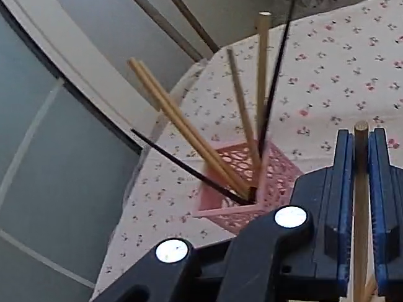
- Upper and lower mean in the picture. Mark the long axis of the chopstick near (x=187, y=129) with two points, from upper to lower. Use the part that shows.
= (x=130, y=58) and (x=249, y=196)
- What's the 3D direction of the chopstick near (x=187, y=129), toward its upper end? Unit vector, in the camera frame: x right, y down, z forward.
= (-0.67, -0.74, 0.01)
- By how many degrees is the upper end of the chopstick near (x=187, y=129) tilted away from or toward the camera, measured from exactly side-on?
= 5° away
